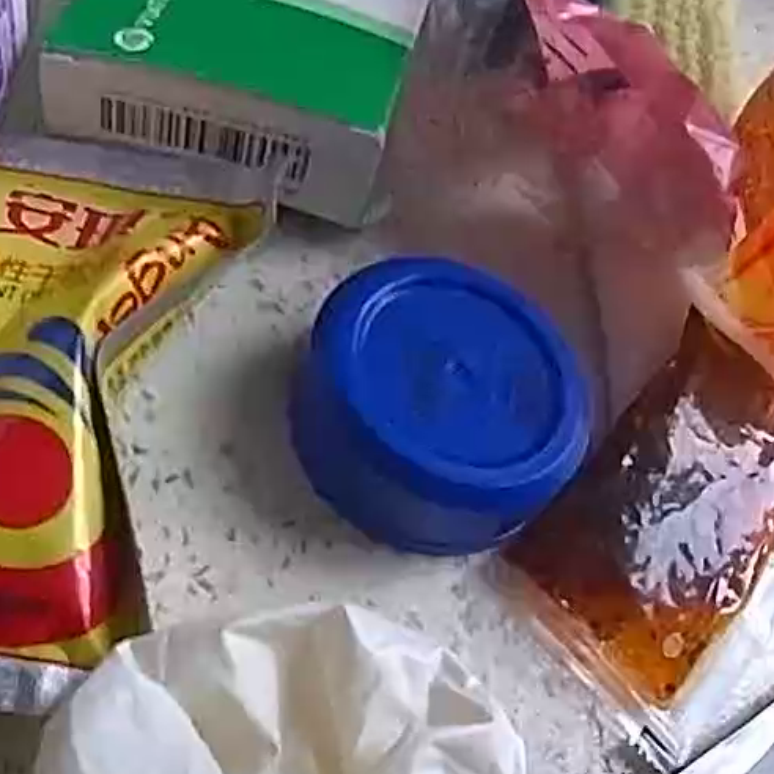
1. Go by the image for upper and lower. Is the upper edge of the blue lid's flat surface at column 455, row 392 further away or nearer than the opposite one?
Further away
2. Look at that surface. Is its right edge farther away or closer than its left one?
Farther away
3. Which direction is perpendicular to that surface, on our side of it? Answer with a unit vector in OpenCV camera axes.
[0.31, -0.48, -0.82]
